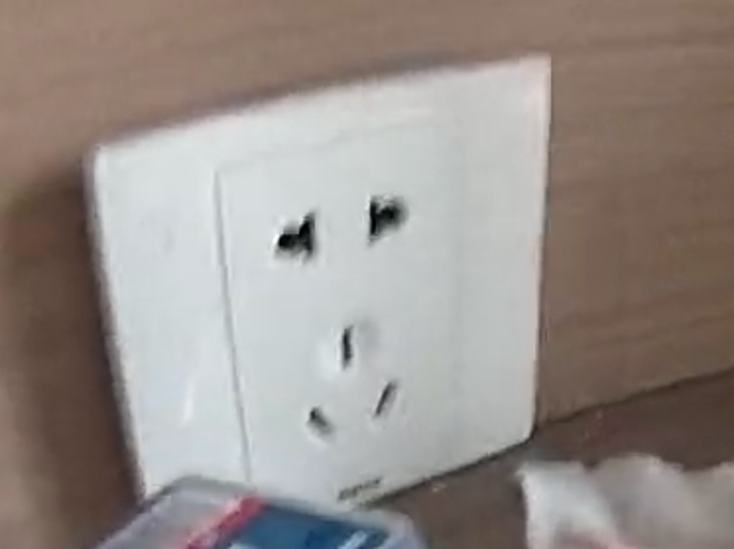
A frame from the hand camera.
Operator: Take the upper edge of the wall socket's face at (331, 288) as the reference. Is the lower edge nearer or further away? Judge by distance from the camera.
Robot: Further away.
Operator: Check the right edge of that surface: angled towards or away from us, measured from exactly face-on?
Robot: Away from us.
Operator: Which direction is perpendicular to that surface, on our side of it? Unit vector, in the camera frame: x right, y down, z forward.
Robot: (0.42, 0.25, -0.87)
